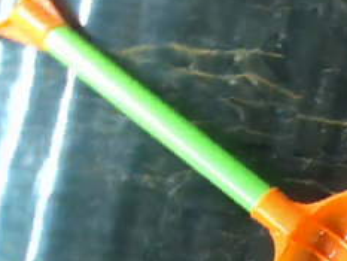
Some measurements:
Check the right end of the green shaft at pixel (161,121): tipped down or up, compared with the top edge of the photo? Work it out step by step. Ends: right (260,200); left (49,33)
Result: down
